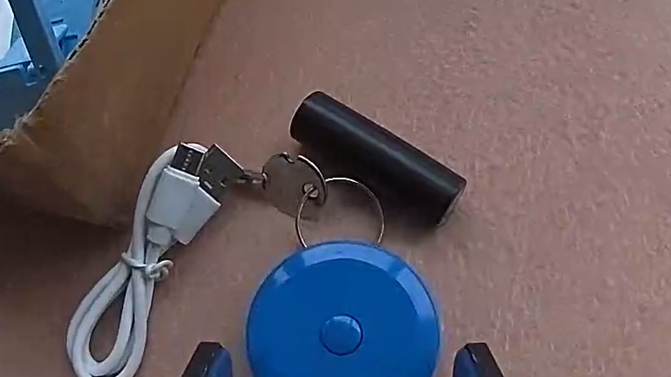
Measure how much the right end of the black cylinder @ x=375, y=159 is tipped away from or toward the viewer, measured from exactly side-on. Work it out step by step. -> Ends: right x=451, y=212; left x=298, y=107
Axis, left to right (right, down, forward): (0.79, 0.56, -0.25)
Result: toward by 13°
